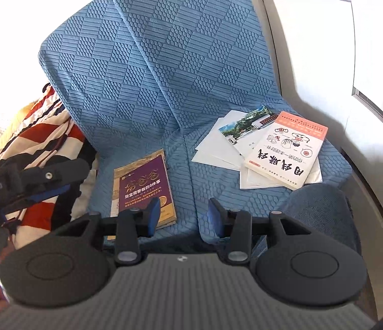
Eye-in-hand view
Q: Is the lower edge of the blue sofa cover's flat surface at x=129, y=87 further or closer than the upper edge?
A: further
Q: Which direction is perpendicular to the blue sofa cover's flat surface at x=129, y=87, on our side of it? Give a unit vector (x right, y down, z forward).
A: [-0.02, 0.63, -0.77]
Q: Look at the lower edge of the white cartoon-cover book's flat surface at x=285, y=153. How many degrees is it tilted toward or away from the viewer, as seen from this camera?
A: 40° toward
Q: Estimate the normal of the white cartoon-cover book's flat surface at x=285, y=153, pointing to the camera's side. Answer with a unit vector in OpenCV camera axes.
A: [-0.39, -0.61, -0.69]
